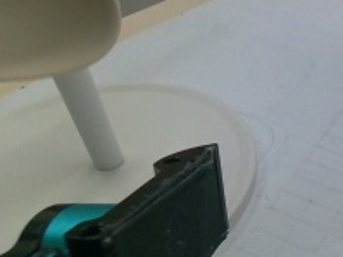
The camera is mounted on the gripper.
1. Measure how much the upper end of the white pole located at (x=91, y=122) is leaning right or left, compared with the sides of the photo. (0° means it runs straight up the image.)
24 deg left
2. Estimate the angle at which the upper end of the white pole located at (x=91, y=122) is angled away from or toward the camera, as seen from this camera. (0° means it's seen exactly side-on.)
34 deg toward
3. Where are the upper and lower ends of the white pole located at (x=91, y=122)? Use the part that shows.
(x=69, y=72) and (x=112, y=168)
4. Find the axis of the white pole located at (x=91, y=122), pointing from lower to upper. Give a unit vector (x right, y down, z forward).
(-0.19, -0.78, -0.59)
